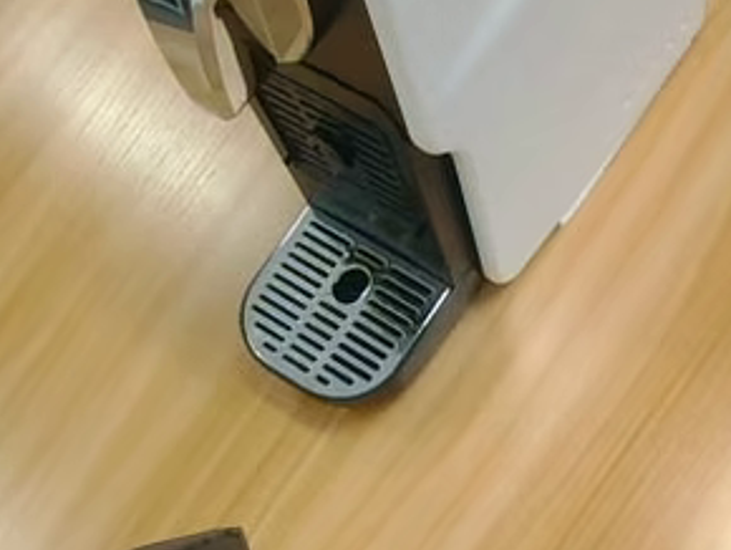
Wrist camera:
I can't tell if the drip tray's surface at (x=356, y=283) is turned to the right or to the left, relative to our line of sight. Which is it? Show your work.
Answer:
Normal (right, down, forward): [-0.28, -0.49, -0.82]
Result: left
